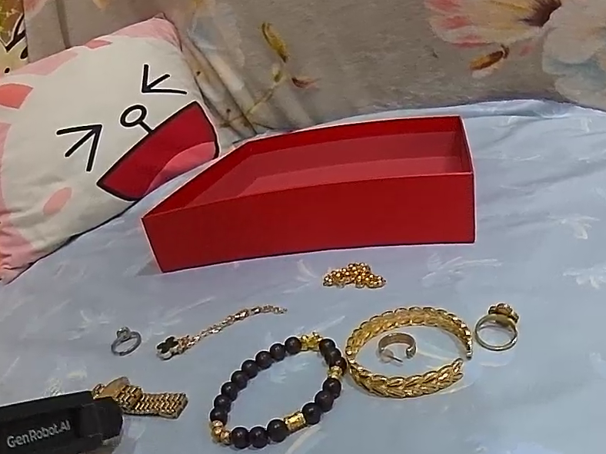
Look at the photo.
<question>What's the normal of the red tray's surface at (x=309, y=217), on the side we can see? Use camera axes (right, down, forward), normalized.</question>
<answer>(-0.24, 0.39, -0.89)</answer>
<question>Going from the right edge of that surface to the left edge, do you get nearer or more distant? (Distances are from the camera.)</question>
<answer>More distant.</answer>
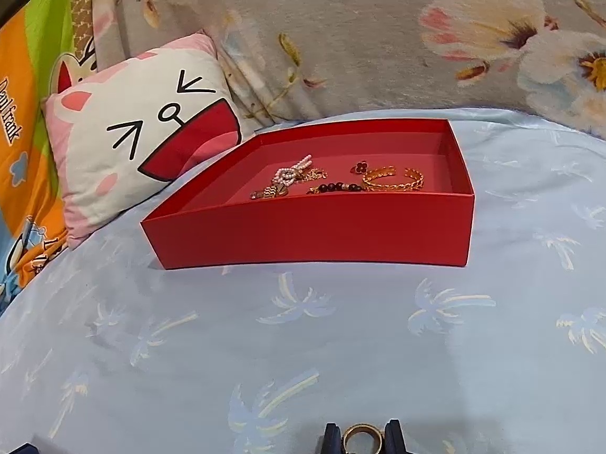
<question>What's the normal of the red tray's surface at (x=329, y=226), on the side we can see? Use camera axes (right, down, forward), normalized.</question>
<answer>(-0.29, 0.51, -0.81)</answer>
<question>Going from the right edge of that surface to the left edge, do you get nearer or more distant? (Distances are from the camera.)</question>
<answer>More distant.</answer>
